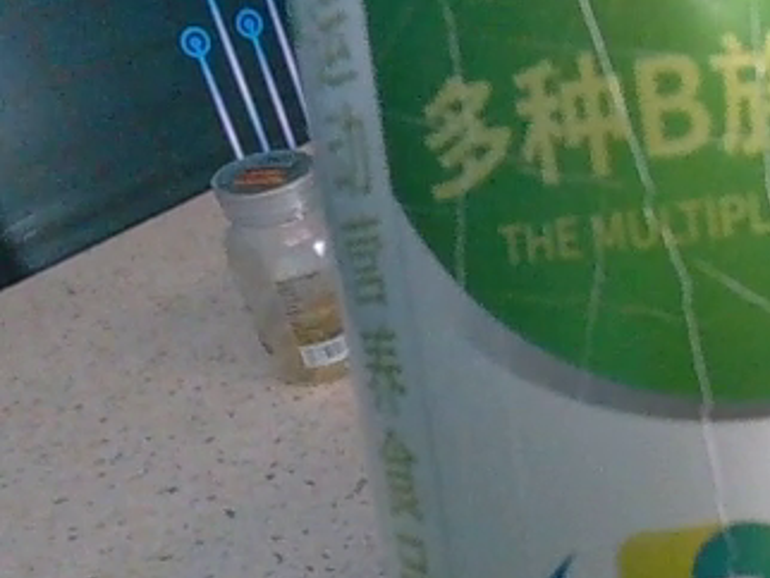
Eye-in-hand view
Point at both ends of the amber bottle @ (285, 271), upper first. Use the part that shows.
(258, 155) and (312, 384)
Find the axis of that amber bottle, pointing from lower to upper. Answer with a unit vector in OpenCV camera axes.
(-0.16, -0.90, -0.41)
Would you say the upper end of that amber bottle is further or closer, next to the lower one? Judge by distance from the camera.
Closer
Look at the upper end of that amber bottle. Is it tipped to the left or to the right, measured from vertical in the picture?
Left
